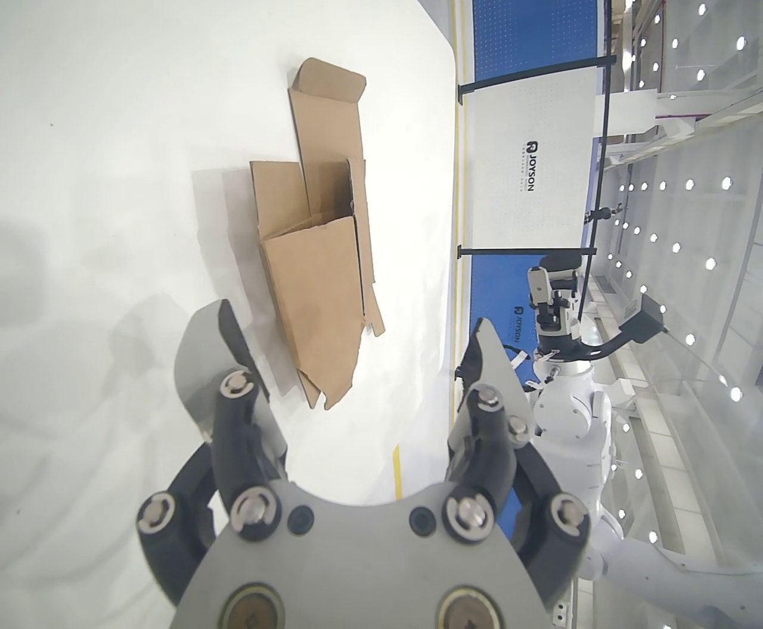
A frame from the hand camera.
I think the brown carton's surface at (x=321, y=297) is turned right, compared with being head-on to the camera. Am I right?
Yes

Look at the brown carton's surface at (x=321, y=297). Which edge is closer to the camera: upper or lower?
The upper edge

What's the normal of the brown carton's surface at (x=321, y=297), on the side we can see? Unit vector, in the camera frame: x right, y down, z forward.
x=0.87, y=0.16, z=-0.46

